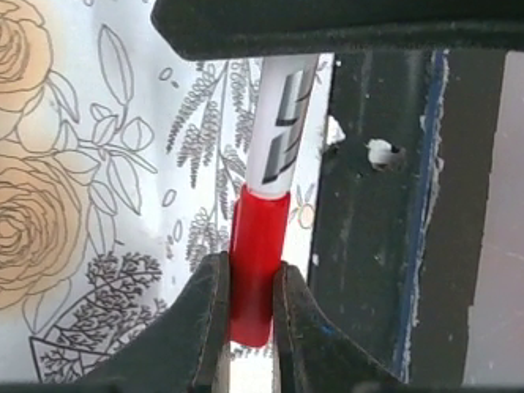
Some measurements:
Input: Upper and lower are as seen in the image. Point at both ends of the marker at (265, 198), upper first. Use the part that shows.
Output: (289, 51) and (241, 344)
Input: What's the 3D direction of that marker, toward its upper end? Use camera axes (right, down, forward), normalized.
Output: x=0.14, y=-0.86, z=-0.50
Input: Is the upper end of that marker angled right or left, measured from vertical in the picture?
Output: right
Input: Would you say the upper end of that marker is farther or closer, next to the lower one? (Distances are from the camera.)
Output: closer
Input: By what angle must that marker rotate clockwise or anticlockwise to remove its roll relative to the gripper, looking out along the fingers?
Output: turn it anticlockwise by 8°
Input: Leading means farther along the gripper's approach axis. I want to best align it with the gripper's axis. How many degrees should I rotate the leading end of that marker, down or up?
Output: turn it down by 70°
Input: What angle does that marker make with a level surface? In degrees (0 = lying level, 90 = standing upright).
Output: 22°
